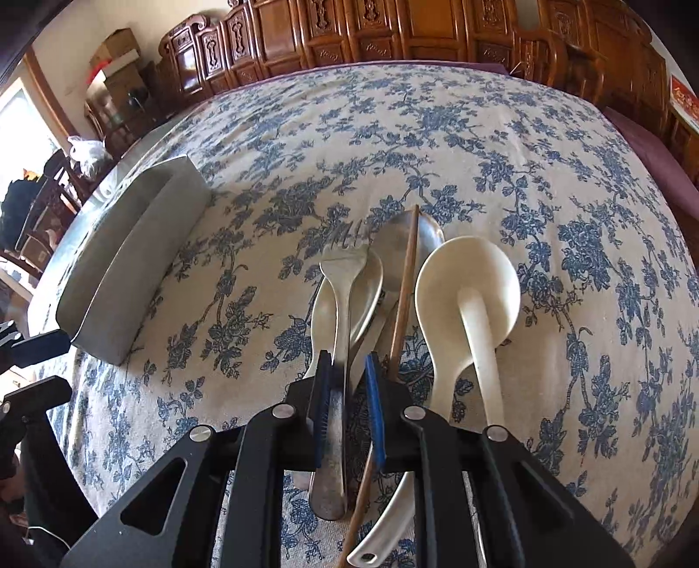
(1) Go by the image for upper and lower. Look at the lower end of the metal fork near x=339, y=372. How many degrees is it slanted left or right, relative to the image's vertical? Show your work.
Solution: Ends: lower x=332, y=520; upper x=347, y=221
Result: Left by 3 deg
